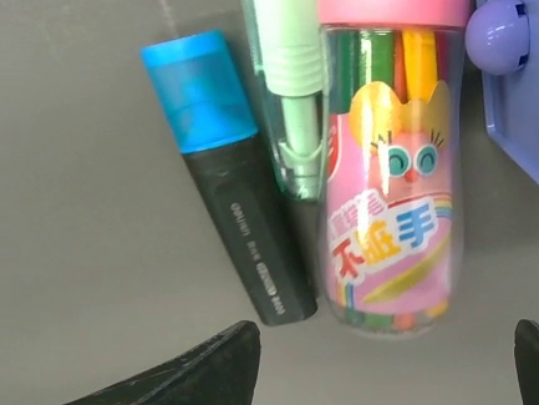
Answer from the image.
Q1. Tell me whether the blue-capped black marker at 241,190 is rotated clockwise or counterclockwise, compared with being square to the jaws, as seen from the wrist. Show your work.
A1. Ends: upper 176,39; lower 298,321
Axis, lower to upper (right, down, forward): [-0.35, -0.89, -0.29]
Fingers: [0.17, -0.67, 0.72]
Result: CCW.

